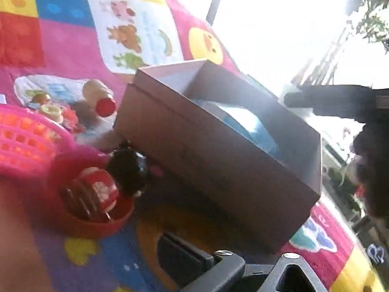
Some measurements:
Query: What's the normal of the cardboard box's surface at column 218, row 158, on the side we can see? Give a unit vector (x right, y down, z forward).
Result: (-0.36, 0.29, -0.89)
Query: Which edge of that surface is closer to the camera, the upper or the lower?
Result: Upper
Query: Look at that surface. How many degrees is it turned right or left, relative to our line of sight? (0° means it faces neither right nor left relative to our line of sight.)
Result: 18 degrees left
